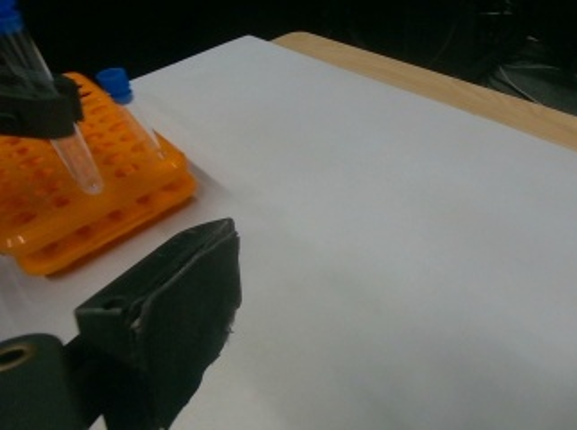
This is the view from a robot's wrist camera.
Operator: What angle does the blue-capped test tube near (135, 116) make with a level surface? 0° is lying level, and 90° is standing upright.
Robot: 73 degrees.
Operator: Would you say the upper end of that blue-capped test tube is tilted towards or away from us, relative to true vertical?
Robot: Towards.
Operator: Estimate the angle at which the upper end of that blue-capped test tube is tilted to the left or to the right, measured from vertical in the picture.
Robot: Left by 30 degrees.
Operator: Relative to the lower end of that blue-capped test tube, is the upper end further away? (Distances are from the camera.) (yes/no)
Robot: No.
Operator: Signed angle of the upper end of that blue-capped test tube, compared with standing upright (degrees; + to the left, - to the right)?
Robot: 2
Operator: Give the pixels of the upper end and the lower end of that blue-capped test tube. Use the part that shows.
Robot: (107, 68) and (160, 159)
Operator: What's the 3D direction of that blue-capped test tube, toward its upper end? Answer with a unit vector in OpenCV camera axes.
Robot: [-0.09, -0.51, -0.86]
